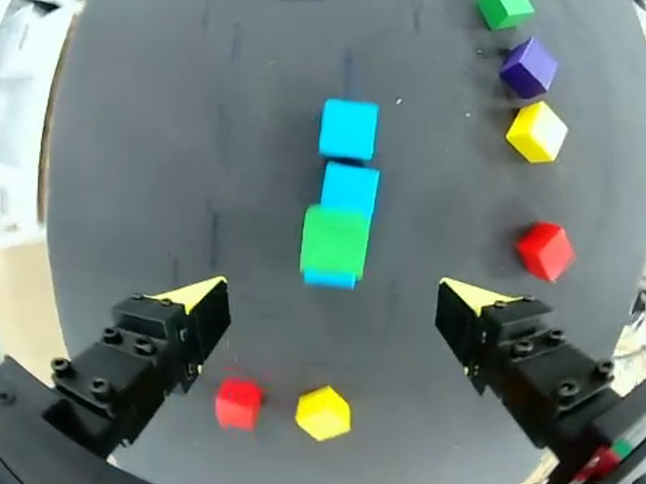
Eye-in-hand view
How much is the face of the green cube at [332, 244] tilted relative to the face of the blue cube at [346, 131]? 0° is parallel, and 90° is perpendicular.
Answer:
7°.
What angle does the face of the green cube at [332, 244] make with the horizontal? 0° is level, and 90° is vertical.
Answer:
8°.
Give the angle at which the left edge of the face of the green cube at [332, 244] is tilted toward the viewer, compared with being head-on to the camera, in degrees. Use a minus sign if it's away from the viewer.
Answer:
5
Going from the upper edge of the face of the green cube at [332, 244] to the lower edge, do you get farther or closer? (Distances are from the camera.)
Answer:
Farther.
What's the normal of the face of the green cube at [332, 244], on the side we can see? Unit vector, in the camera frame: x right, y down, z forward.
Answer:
[0.06, 0.14, -0.99]
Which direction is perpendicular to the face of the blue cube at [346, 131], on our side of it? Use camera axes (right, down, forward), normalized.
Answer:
[-0.06, 0.20, -0.98]
